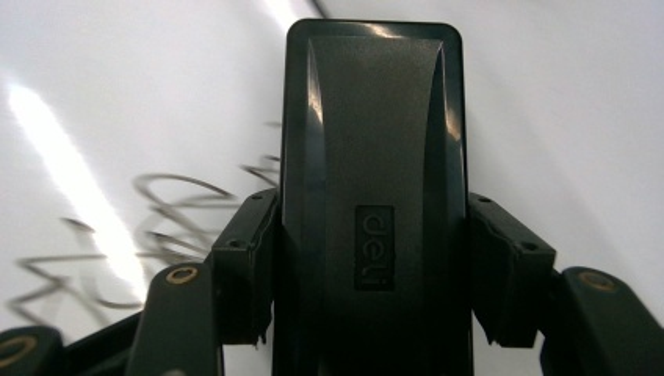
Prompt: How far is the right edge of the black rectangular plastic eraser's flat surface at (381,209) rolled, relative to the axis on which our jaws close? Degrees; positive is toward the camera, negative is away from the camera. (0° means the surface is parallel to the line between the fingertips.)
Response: 1

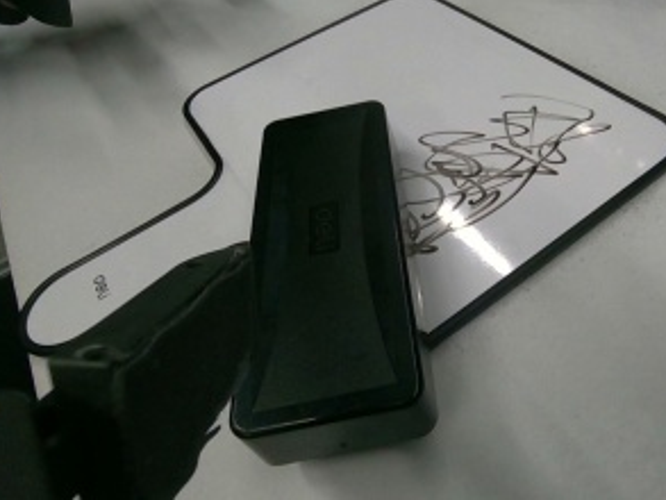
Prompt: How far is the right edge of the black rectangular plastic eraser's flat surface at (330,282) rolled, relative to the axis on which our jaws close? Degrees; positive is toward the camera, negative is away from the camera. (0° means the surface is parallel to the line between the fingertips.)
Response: 8

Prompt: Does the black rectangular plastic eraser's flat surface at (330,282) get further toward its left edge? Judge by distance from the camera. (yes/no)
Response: yes

